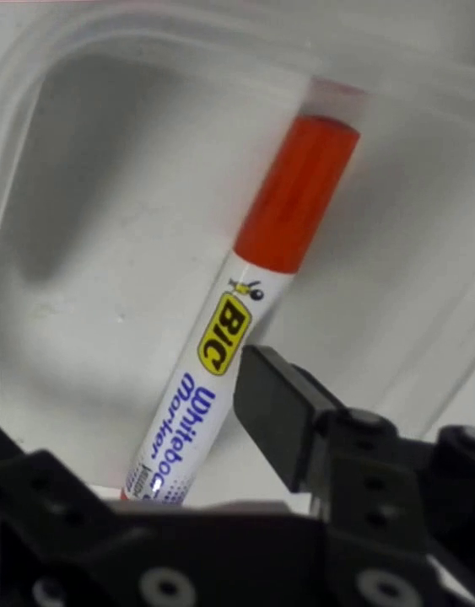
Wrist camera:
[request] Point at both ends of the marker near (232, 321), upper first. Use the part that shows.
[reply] (331, 118) and (142, 508)
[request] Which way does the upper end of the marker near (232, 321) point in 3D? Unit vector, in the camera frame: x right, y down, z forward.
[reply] (0.40, -0.88, -0.25)
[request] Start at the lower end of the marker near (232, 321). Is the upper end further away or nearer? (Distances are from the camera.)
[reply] Nearer
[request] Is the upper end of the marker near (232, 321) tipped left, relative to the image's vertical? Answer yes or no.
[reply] No
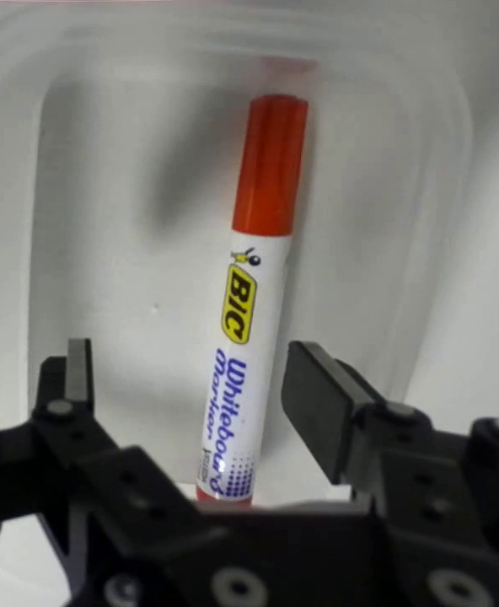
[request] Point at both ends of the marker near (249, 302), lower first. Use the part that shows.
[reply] (219, 503) and (280, 95)
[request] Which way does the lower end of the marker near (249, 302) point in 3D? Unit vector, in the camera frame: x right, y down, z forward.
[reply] (-0.14, 0.96, 0.25)
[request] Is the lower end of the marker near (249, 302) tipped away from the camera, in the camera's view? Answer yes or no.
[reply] Yes
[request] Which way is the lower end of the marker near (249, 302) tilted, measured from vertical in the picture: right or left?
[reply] Left
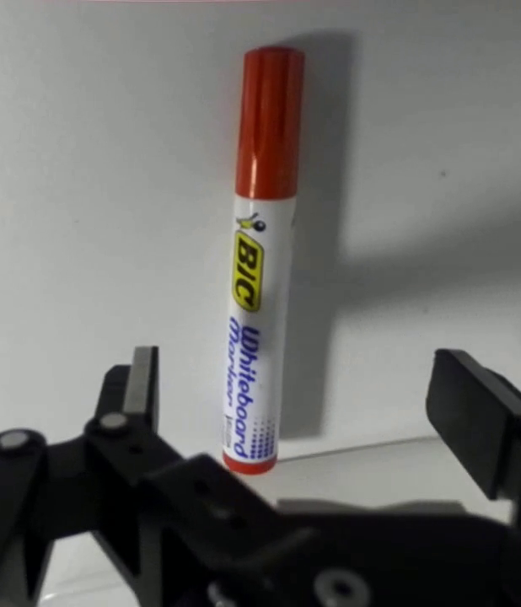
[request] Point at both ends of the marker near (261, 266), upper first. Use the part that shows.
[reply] (276, 47) and (248, 473)
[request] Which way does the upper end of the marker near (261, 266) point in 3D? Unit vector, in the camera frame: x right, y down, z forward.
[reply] (0.06, -0.91, -0.42)
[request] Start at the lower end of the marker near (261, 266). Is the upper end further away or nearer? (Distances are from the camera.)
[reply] Nearer
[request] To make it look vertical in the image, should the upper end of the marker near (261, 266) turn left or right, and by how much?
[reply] Turn it left by 4 degrees
